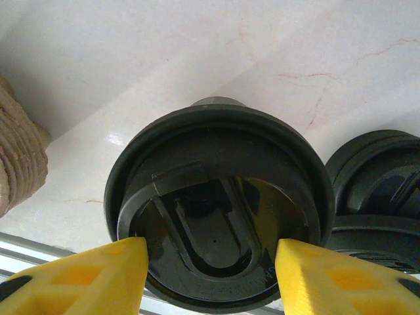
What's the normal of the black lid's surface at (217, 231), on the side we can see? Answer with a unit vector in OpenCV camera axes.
[-0.01, 0.42, -0.91]
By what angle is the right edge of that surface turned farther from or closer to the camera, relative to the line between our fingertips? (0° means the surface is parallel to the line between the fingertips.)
0 degrees.
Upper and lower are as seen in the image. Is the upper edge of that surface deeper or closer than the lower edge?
Closer.
